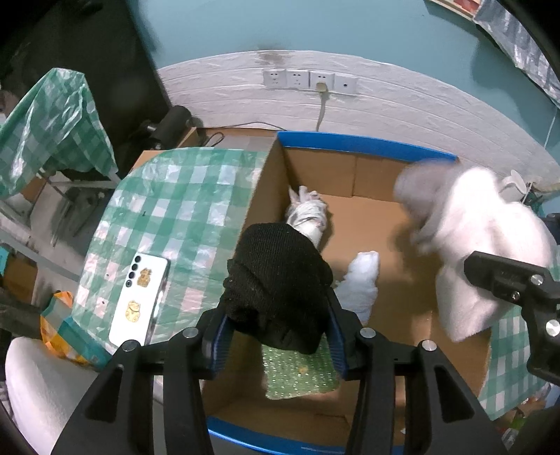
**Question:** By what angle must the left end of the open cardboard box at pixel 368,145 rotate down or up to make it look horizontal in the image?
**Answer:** turn it 7 degrees down

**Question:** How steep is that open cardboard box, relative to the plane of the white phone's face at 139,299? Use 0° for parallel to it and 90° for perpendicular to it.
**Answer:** 11 degrees

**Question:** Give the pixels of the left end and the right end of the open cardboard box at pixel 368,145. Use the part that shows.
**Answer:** 277,140 and 456,163

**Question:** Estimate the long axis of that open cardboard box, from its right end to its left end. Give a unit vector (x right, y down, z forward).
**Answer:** x=-0.95, y=-0.12, z=0.29

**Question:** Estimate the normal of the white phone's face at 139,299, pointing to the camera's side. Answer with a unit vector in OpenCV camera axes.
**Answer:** x=0.02, y=-0.52, z=-0.85

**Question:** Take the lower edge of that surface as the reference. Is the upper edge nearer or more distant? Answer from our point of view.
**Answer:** more distant

